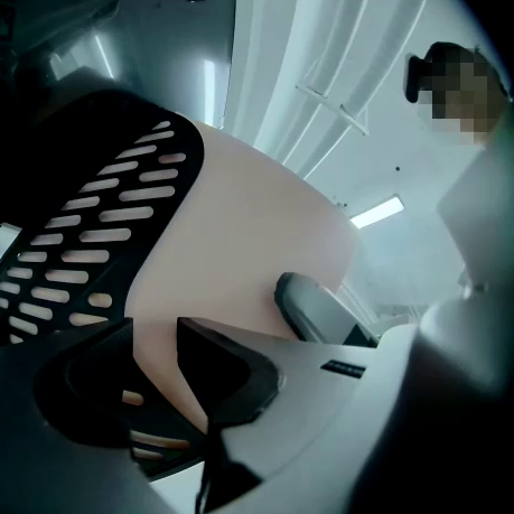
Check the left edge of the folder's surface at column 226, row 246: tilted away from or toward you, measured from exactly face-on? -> toward
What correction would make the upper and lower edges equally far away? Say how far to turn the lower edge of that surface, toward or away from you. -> turn it away from me by 14°
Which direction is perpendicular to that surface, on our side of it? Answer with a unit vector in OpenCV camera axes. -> (0.41, -0.18, -0.89)
